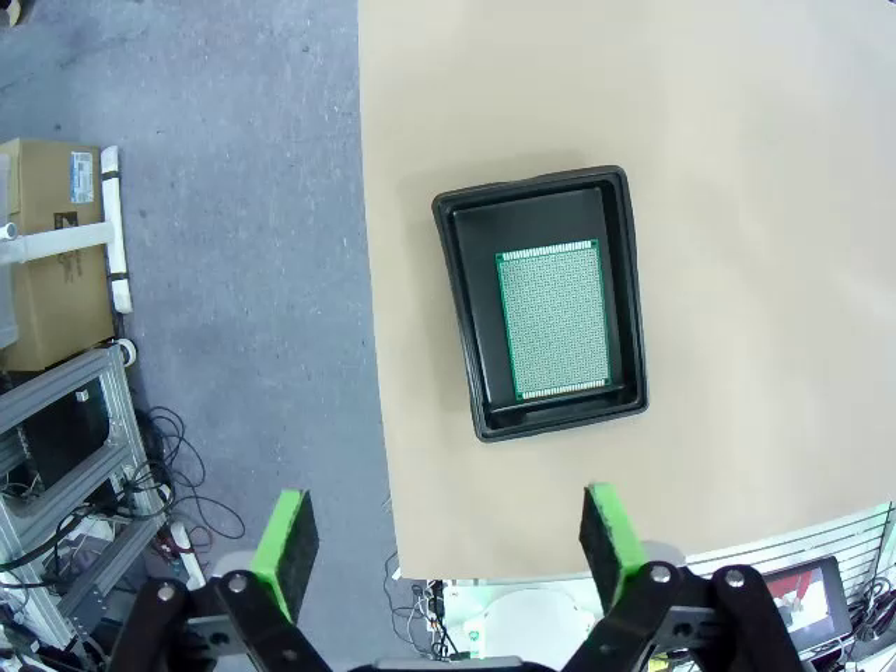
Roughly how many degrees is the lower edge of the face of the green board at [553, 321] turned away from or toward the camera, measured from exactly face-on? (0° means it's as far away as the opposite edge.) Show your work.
Normal (right, down, forward): x=-0.03, y=0.27, z=-0.96
Result: 14° away from the camera.
